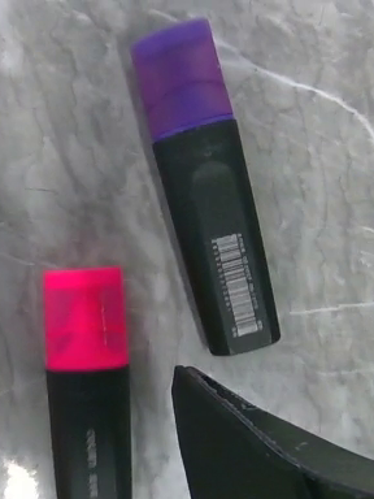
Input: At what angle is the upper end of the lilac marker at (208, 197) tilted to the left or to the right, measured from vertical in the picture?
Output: Left by 13 degrees.
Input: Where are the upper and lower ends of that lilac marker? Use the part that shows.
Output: (167, 28) and (245, 351)
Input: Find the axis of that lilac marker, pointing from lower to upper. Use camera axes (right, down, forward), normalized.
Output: (-0.24, -0.97, -0.05)
